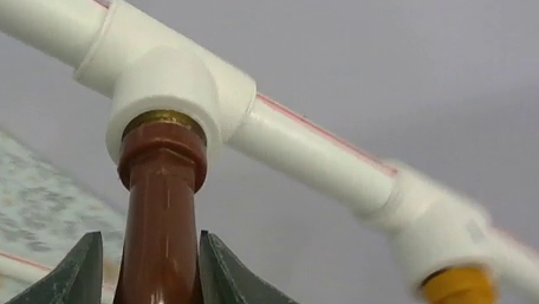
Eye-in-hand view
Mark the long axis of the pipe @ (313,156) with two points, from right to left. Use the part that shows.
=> (389,197) and (242,117)
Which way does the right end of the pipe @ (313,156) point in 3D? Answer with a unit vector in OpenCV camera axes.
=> [0.77, 0.41, 0.49]
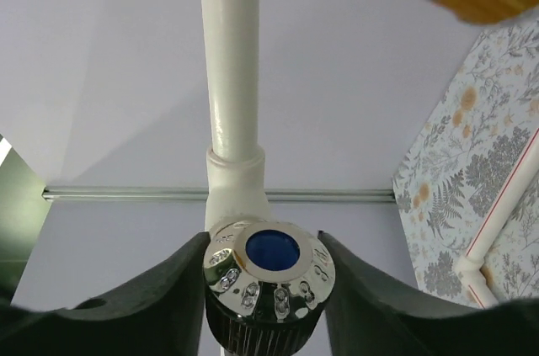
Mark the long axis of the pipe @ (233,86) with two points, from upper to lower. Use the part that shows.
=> (228,0) and (237,162)
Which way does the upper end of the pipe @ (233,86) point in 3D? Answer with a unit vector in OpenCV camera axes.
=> [0.01, -0.82, -0.58]
